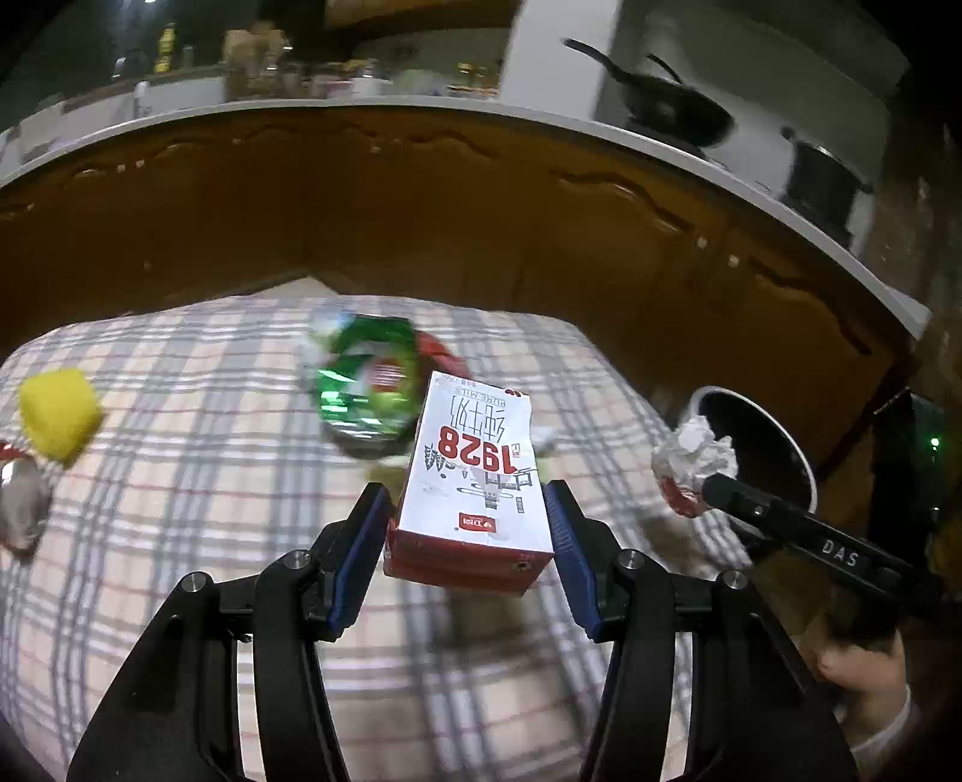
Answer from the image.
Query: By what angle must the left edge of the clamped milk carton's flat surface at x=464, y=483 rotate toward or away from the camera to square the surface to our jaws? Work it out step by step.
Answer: Normal (right, down, forward): (0.29, -0.78, -0.56)
Line between the fingertips: (1.00, 0.01, 0.06)
Result: Turn it 15 degrees away from the camera.
